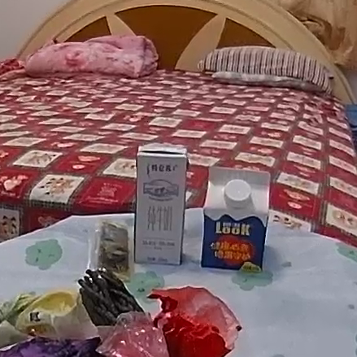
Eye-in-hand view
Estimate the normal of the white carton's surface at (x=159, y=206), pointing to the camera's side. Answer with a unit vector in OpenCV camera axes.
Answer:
x=0.04, y=0.27, z=-0.96
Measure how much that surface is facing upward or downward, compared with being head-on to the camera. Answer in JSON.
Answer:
{"direction": "down", "degrees": 19}
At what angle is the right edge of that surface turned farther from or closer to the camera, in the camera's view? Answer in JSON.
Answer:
{"direction": "none", "degrees": 0}
